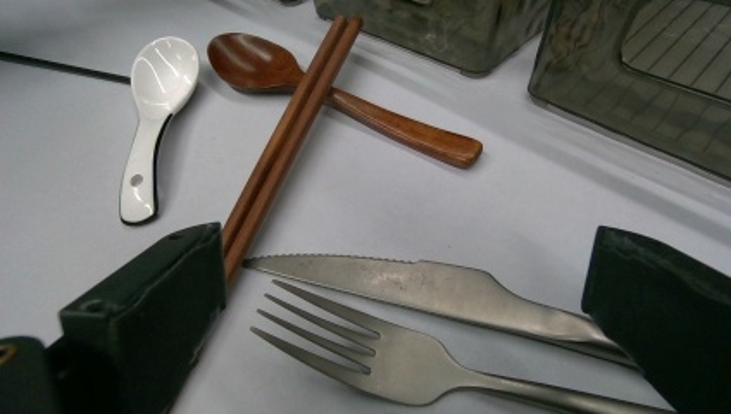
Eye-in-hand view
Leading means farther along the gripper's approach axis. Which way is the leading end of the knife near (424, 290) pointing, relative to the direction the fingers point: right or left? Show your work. Ends: left (247, 250); right (638, 338)
Axis, right to left (right, down, forward): [-0.94, -0.16, 0.29]
Fingers: [-0.01, -0.31, 0.95]
Result: left
